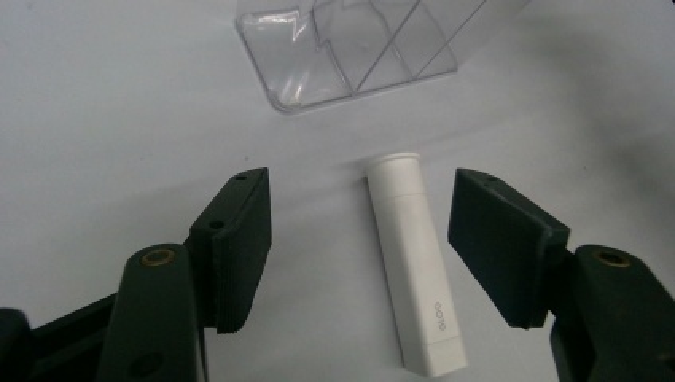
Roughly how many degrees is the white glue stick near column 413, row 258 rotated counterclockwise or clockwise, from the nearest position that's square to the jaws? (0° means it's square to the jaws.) 12 deg counterclockwise
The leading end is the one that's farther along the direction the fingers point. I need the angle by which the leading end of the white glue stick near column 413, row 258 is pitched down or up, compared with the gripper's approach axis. 58 deg up
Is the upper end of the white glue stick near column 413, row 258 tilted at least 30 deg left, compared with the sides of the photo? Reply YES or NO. NO
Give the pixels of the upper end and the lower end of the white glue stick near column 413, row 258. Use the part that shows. column 389, row 155 and column 440, row 375
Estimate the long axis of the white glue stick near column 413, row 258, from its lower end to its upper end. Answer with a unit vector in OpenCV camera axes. (-0.18, -0.95, 0.25)
